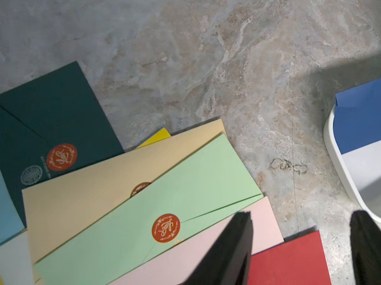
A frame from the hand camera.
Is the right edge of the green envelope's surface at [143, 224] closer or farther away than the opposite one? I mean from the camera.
closer
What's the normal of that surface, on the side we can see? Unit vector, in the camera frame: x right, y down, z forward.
(-0.29, -0.06, -0.95)
